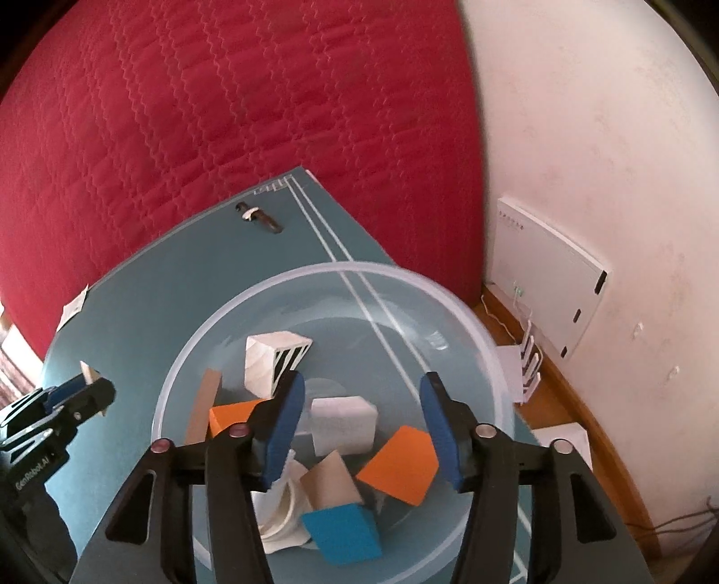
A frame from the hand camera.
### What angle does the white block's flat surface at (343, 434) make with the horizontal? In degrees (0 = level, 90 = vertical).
64°.

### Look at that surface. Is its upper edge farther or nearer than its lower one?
Nearer.

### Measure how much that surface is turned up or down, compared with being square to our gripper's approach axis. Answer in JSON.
{"direction": "down", "degrees": 3}

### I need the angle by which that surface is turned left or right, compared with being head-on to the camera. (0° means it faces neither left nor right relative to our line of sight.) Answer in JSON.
{"direction": "right", "degrees": 5}

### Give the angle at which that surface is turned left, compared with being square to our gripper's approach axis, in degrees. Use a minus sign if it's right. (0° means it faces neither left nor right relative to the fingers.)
-6

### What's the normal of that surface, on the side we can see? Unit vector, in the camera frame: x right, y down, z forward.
[0.11, 0.27, -0.96]

